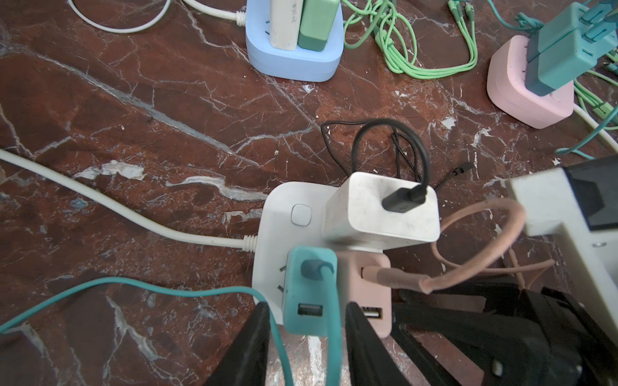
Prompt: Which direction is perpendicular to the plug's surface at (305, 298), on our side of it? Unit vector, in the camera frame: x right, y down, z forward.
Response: x=0.07, y=-0.18, z=-0.98

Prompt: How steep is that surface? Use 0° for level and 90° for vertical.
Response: 9 degrees

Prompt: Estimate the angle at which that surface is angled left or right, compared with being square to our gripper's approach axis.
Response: 4 degrees right

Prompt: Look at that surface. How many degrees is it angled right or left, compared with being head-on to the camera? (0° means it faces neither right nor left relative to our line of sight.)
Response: 3 degrees right

